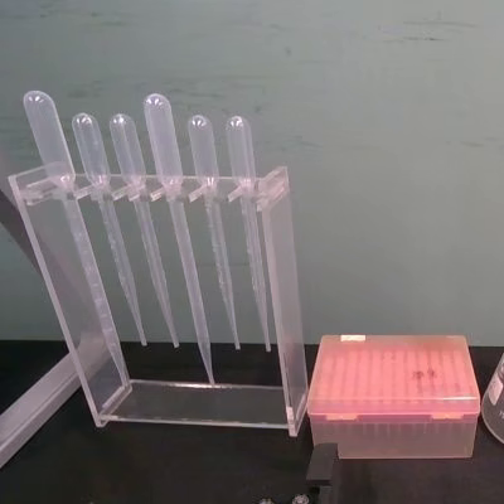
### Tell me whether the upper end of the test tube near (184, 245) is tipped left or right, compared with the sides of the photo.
left

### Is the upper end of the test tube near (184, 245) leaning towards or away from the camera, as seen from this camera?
towards

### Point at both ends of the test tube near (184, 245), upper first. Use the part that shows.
(154, 93) and (213, 383)

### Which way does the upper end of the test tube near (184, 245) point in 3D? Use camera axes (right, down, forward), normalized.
x=-0.10, y=-0.91, z=-0.41

